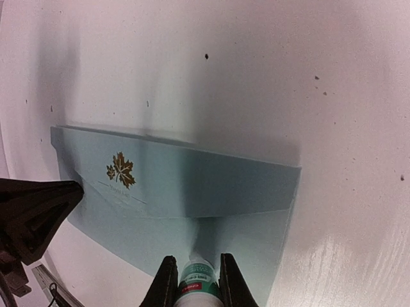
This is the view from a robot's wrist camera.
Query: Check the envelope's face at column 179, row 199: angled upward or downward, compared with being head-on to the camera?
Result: down
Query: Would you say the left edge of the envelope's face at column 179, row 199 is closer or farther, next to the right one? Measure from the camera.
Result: farther
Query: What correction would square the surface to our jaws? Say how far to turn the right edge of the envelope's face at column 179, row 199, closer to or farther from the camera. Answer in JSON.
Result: {"turn": "farther", "degrees": 30}
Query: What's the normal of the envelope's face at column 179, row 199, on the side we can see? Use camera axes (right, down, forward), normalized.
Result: [-0.48, 0.21, -0.85]
